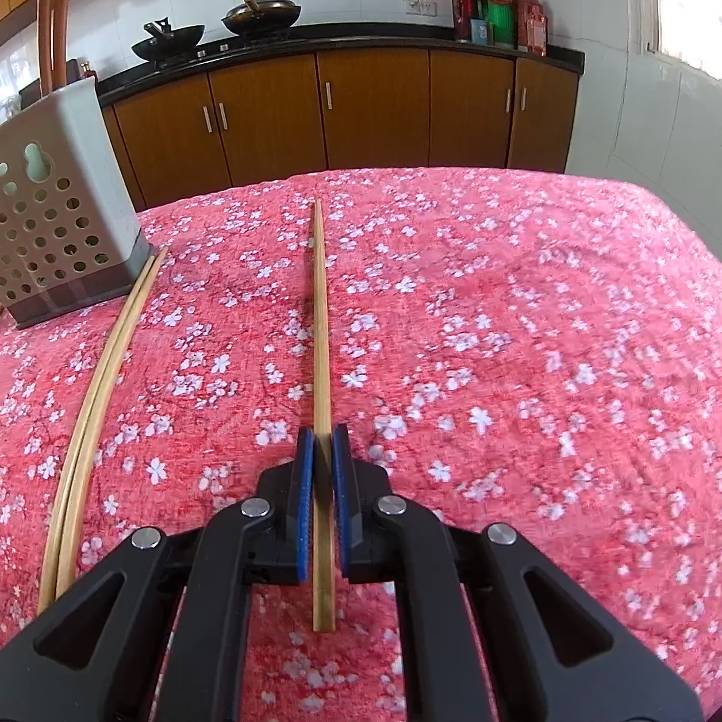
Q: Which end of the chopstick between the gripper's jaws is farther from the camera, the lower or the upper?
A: the upper end
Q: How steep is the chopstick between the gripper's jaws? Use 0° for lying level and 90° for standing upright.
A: 0 degrees
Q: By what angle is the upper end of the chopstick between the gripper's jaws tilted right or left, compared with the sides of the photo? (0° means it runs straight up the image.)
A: 1 degree left
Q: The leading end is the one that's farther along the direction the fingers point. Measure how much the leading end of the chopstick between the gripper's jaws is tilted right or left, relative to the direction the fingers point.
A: 1 degree left
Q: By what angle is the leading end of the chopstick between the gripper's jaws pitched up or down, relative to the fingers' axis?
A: 34 degrees up
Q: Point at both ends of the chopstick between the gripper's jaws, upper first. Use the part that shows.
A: x=319, y=199 and x=324, y=631
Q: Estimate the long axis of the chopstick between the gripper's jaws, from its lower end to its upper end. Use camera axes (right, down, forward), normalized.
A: x=-0.08, y=-0.77, z=0.63
